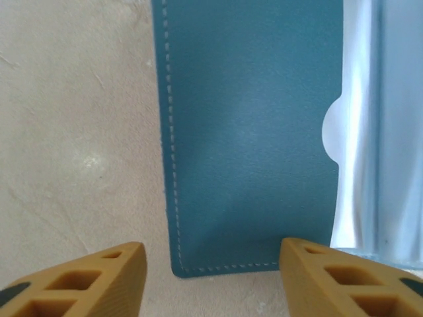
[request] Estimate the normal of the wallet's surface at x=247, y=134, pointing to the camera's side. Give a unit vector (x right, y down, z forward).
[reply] [-0.05, 0.14, -0.99]
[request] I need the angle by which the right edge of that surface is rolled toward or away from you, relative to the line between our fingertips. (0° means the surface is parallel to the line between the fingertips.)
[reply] 3 deg toward
